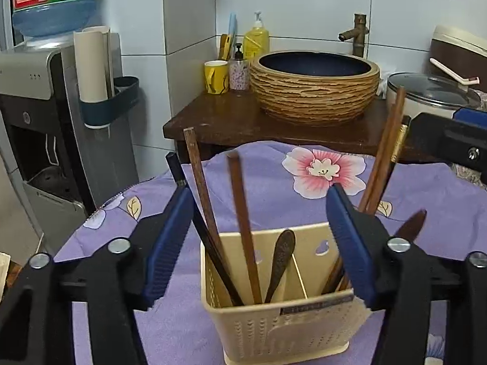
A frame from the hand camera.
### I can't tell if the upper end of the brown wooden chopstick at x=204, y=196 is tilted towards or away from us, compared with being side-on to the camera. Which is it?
towards

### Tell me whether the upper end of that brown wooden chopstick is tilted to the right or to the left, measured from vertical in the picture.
left

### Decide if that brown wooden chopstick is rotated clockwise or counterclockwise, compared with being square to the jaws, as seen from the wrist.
CCW

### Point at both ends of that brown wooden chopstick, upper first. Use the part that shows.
x=187, y=127 and x=223, y=264

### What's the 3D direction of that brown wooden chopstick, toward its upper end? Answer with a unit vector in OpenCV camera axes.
[-0.20, -0.93, -0.30]

